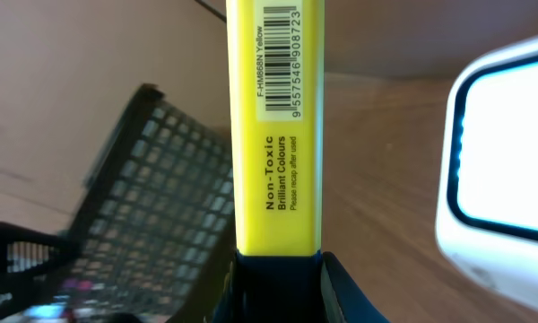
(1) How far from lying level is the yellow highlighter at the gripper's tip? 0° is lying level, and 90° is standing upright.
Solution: 30°.
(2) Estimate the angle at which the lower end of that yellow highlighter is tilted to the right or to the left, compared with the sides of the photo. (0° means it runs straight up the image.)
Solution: 0°.
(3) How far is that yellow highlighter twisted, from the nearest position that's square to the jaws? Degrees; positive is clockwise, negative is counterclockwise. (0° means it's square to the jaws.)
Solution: 0
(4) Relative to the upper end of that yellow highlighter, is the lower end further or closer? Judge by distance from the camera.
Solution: Further.
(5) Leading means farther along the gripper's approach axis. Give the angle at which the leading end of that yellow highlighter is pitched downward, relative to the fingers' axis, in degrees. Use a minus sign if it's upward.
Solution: -74
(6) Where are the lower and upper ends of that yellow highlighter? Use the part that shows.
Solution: column 275, row 322 and column 275, row 0
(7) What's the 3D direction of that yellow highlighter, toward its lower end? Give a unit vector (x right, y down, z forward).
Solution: x=0.00, y=0.99, z=0.15
